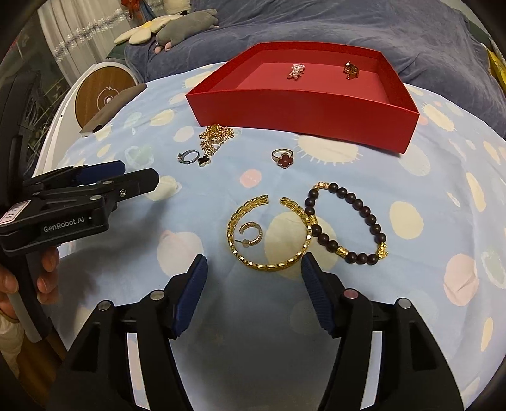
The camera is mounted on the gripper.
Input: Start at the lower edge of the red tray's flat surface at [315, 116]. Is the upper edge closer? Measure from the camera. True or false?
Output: true
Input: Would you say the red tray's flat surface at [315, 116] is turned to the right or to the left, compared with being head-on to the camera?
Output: left
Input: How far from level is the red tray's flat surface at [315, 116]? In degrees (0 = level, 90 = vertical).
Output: 90°
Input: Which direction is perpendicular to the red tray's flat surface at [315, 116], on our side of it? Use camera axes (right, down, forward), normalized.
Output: x=-0.37, y=0.83, z=-0.42
